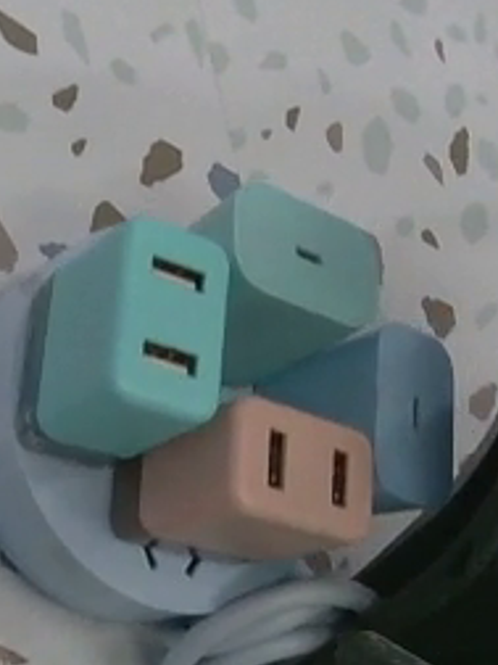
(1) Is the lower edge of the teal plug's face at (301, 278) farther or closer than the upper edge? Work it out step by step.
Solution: Normal (right, down, forward): x=0.66, y=-0.29, z=-0.70
Result: closer
